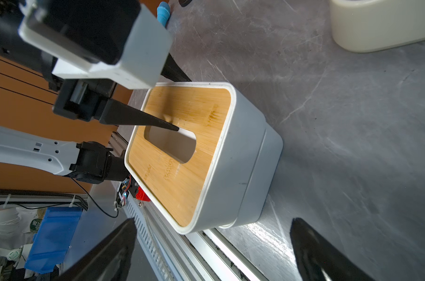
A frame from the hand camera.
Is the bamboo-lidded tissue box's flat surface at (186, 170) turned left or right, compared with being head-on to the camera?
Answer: Left
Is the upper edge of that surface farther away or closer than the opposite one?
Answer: Farther away
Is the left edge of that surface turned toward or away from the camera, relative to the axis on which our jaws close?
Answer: Away
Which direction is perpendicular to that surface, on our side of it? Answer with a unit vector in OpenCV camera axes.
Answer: (-0.64, -0.23, -0.73)
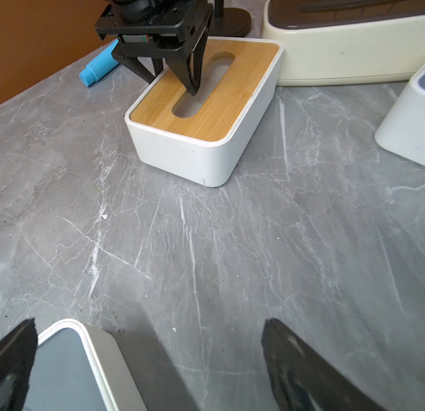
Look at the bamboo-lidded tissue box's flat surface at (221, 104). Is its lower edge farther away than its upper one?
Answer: No
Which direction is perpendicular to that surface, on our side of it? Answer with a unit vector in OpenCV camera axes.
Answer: (0.00, -0.52, -0.86)
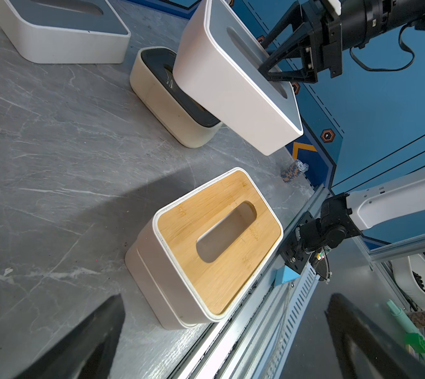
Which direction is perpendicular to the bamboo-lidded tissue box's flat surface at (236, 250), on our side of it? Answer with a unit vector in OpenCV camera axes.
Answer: (0.53, -0.44, -0.72)
